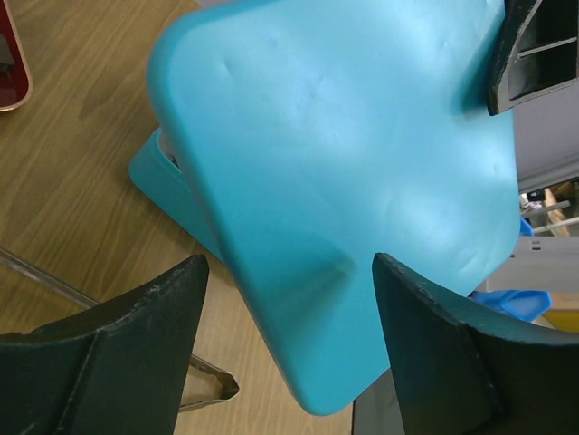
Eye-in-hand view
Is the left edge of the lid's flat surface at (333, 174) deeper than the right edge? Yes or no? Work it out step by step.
Normal (right, down, forward): (0.50, 0.19, -0.85)
Result: No
